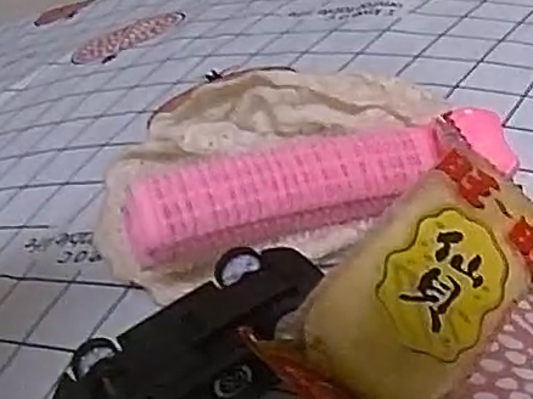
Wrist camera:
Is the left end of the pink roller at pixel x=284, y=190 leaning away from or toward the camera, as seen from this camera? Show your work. Ends: left x=128, y=242; right x=444, y=154
Axis, right to left (right, down, forward): (-0.91, 0.25, -0.33)
Result: Toward
